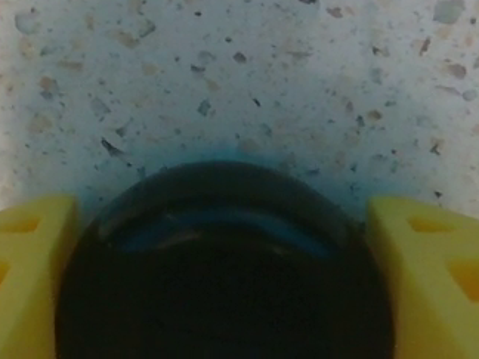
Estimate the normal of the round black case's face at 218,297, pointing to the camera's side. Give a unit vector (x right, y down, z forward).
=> [-0.01, 0.28, -0.96]
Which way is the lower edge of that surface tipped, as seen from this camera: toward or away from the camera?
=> away from the camera
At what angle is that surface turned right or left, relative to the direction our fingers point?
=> 2 degrees left
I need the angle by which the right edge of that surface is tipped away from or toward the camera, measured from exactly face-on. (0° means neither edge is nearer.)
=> 3 degrees toward the camera
